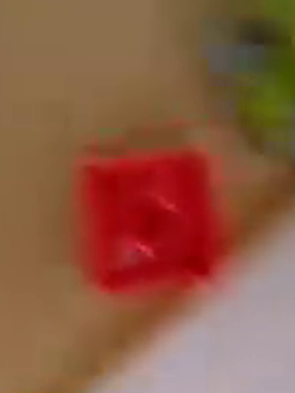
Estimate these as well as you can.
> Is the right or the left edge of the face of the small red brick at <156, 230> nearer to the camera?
left
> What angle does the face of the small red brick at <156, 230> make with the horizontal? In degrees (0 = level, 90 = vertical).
4 degrees
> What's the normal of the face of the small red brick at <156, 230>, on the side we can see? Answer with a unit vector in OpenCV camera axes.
[0.14, -0.02, -0.99]
